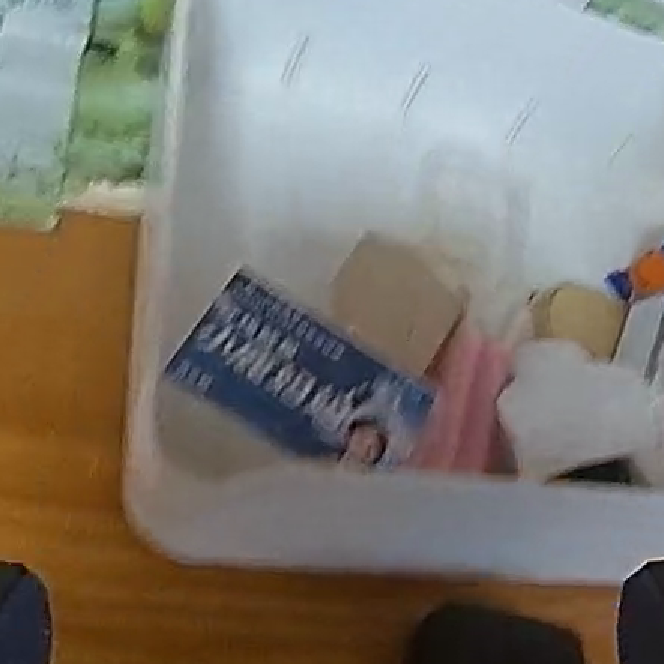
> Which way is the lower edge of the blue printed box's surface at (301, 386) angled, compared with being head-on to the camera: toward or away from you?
Toward me
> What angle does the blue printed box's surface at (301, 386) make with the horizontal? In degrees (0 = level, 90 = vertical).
0 degrees
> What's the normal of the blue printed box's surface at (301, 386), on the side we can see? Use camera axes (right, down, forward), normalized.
(0.36, -0.53, -0.77)
